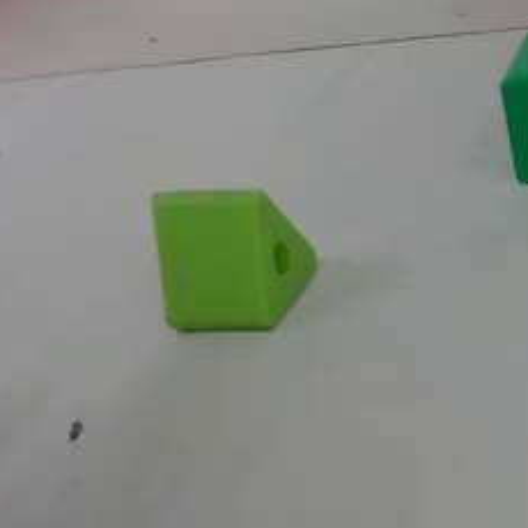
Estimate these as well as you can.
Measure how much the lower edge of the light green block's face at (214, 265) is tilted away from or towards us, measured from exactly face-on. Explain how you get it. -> Normal (right, down, forward): x=-0.47, y=0.06, z=-0.88
Result: Away from us by 4°
